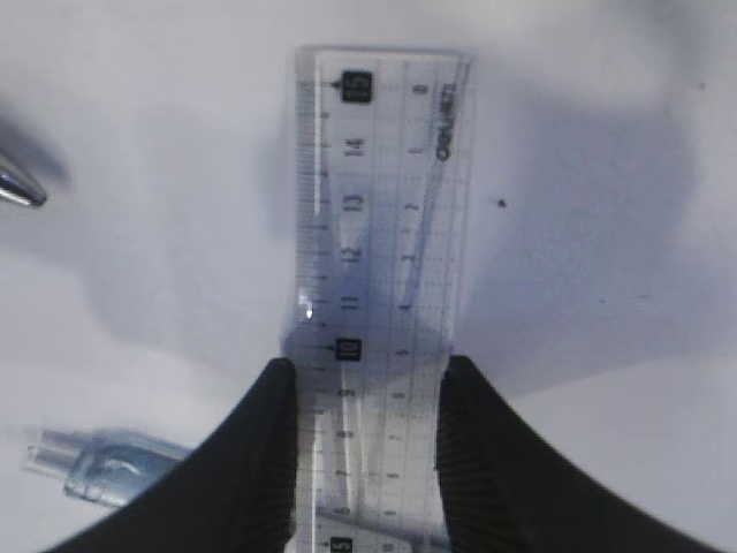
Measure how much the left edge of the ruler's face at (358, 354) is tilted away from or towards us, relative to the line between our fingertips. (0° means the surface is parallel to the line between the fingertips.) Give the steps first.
Normal (right, down, forward): (0.01, 0.46, -0.89)
Line between the fingertips: (1.00, -0.01, 0.02)
Result: Away by 1 degree.
